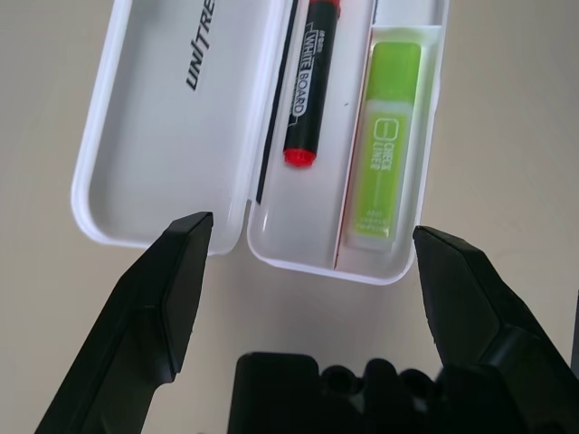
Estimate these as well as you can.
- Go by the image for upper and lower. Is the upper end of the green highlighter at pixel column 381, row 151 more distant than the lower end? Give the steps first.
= Ends: upper column 392, row 42; lower column 371, row 249
Axis, lower to upper (right, down, forward): x=0.13, y=-0.98, z=0.12
Result: yes
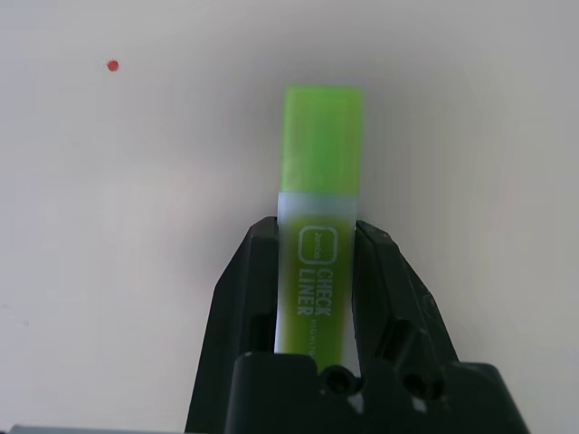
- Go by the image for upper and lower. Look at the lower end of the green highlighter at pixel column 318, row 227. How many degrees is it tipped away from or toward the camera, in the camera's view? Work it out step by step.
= Ends: lower column 305, row 368; upper column 331, row 87
Axis, upper to lower (right, down, forward): x=-0.08, y=1.00, z=0.05
Result: 5° away
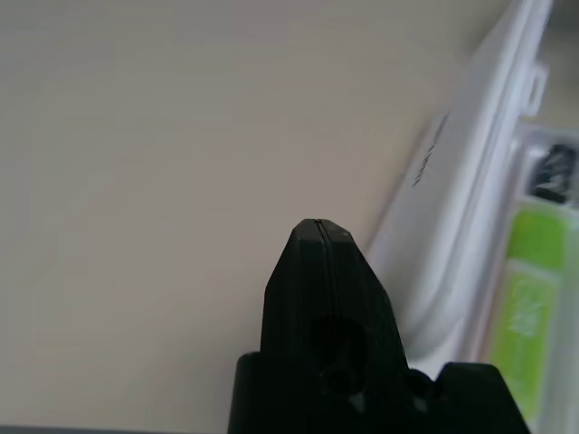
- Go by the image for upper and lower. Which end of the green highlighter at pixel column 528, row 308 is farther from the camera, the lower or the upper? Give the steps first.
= Ends: upper column 542, row 203; lower column 513, row 419
Axis, lower to upper (right, down, forward): x=0.44, y=-0.75, z=0.49
Result: upper
